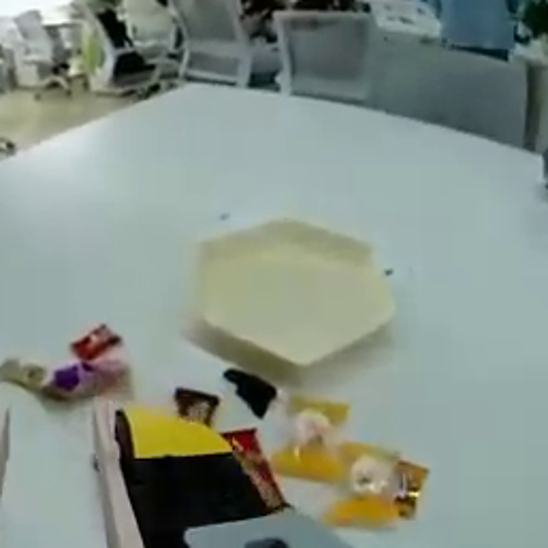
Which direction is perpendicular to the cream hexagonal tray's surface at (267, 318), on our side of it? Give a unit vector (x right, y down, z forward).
(-0.02, -0.81, -0.59)
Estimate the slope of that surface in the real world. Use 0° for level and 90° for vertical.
5°
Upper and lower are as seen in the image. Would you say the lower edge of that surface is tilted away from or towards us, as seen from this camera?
Towards
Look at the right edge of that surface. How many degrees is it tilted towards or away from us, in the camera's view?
1° towards
